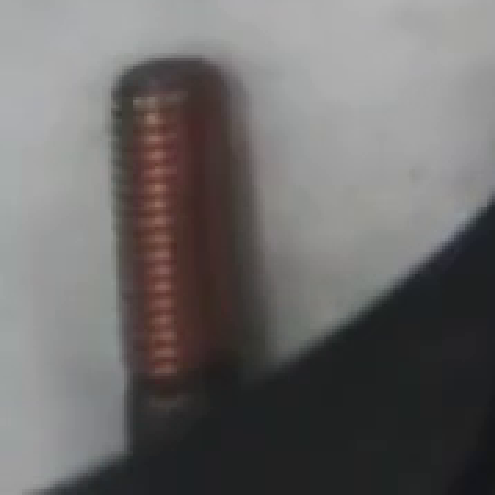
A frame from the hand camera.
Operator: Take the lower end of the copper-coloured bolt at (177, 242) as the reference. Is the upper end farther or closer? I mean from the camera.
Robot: Closer.
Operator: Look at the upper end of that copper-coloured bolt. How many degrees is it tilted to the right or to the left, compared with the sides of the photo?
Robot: 2 degrees left.
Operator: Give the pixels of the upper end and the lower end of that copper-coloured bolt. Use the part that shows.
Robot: (170, 61) and (185, 433)
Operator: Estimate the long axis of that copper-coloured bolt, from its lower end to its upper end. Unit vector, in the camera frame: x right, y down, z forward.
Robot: (-0.09, -0.92, -0.38)
